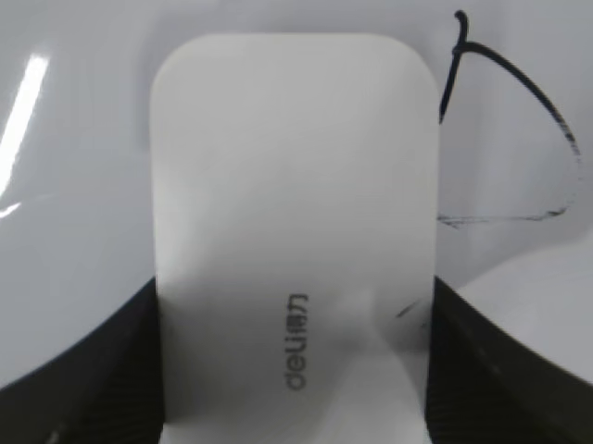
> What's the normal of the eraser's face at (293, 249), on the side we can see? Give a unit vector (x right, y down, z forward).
[0.01, 0.16, -0.99]
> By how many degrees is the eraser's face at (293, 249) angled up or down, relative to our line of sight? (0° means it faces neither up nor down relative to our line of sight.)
Down by 13°.
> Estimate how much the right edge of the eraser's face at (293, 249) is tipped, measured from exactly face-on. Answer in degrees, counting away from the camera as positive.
0
